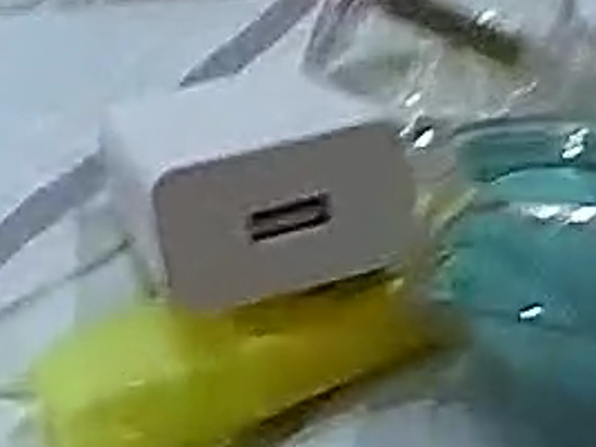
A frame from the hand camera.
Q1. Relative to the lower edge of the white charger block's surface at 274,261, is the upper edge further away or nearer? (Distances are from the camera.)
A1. Nearer.

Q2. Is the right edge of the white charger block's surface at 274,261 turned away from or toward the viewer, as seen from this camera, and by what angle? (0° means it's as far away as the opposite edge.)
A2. 11 degrees away from the viewer.

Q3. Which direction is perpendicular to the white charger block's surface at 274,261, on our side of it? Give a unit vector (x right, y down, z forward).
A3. x=0.21, y=0.12, z=-0.97

